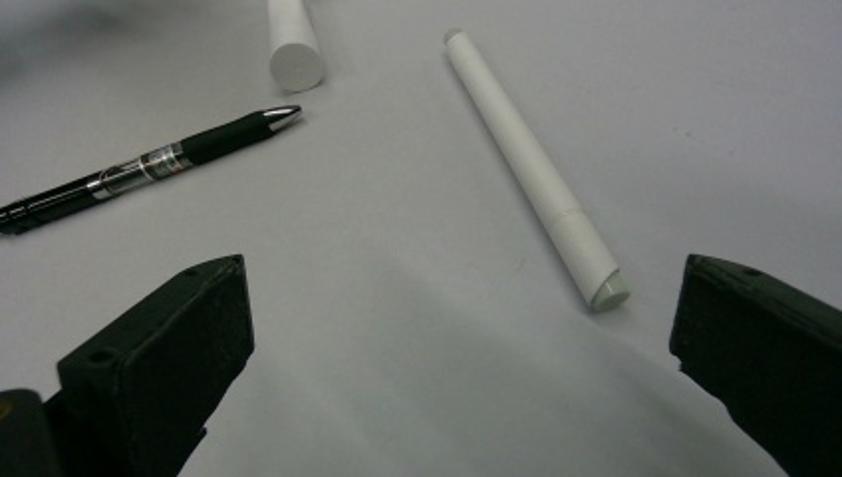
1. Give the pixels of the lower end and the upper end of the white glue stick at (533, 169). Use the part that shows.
(616, 306) and (449, 32)
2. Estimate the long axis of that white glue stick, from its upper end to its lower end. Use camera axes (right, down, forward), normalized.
(0.25, 0.76, -0.60)
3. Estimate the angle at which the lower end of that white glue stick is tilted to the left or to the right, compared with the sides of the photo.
32 deg right.
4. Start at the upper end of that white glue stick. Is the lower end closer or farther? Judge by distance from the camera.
Closer.
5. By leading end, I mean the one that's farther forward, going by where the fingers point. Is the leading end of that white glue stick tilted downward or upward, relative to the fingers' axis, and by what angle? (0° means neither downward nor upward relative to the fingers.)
34 deg up.
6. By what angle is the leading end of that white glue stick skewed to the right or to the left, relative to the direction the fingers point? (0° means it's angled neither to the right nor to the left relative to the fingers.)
17 deg left.
